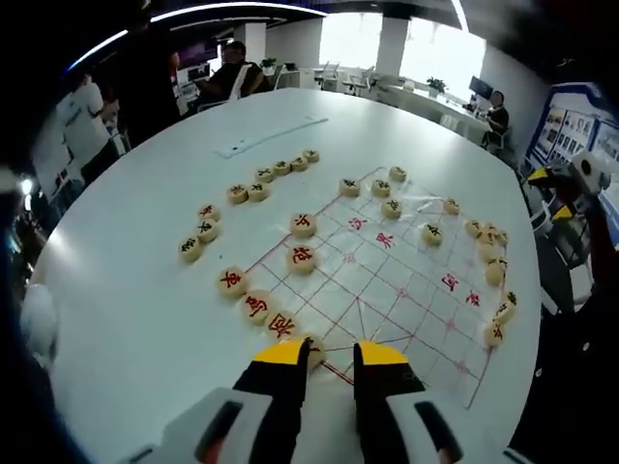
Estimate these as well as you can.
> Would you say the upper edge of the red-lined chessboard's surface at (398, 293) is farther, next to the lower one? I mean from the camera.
Yep.
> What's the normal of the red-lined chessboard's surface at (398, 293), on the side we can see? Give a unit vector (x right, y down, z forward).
(0.00, -0.66, -0.75)
